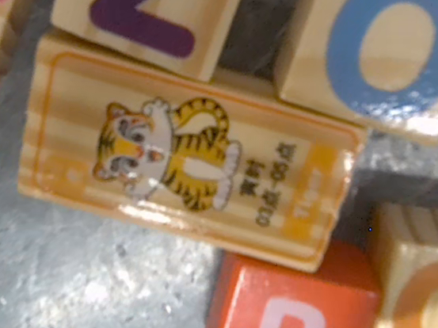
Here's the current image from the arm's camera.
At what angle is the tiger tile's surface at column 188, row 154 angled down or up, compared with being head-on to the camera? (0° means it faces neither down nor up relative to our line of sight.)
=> 25 degrees down.
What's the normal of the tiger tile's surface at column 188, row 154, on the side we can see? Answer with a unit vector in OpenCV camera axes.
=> (0.00, 0.44, -0.90)
